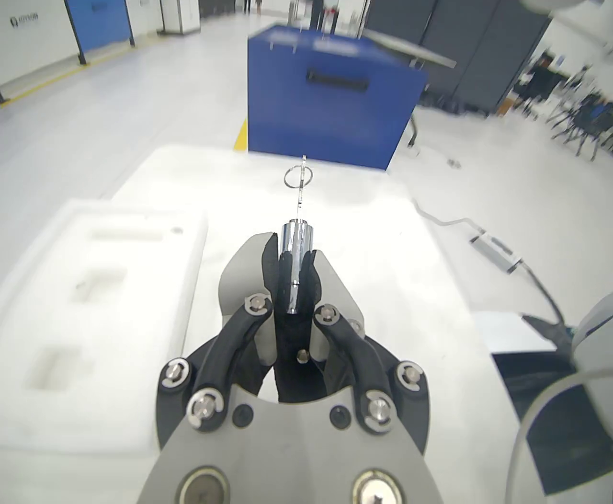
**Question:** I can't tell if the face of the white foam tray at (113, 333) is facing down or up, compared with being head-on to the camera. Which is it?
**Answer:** Up.

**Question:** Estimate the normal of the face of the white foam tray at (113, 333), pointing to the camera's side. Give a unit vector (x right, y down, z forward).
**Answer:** [0.11, -0.68, -0.72]

